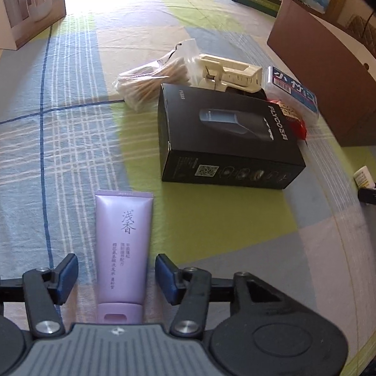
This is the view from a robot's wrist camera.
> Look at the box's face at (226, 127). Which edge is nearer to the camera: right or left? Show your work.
Normal (right, down, forward): [0.26, -0.45, -0.86]
Result: Left.
